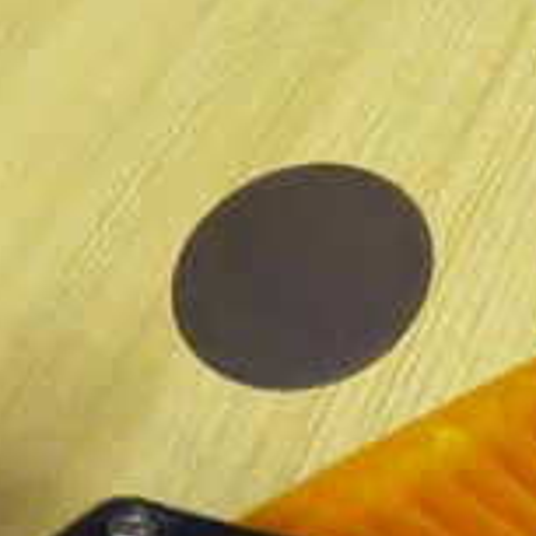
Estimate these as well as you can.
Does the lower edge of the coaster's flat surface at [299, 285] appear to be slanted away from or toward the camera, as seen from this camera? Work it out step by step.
Normal (right, down, forward): (-0.48, -0.46, -0.75)
Result: toward the camera
